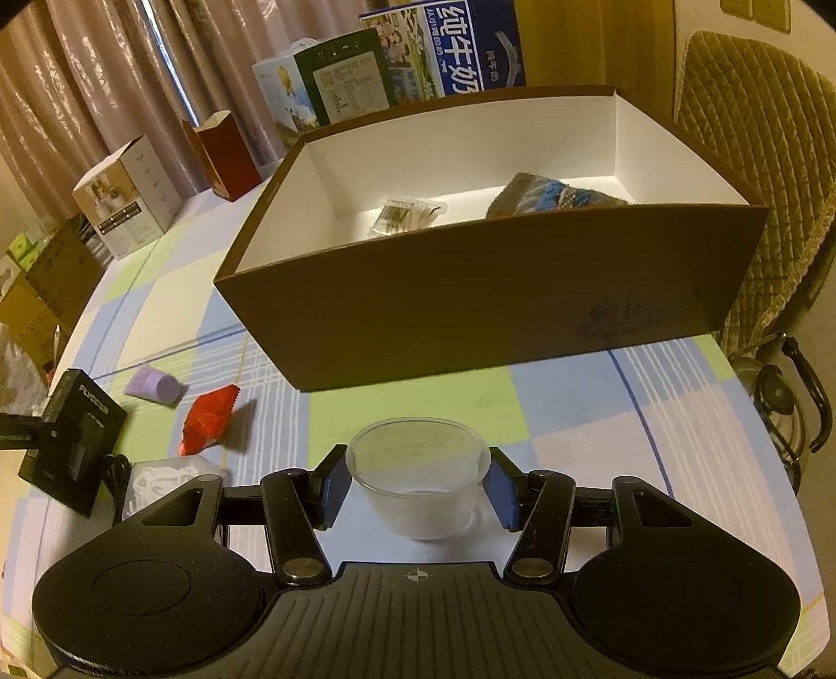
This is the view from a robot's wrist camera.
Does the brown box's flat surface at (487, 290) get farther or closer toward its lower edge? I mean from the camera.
farther

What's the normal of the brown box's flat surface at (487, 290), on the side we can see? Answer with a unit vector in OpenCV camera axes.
x=0.01, y=0.77, z=-0.64

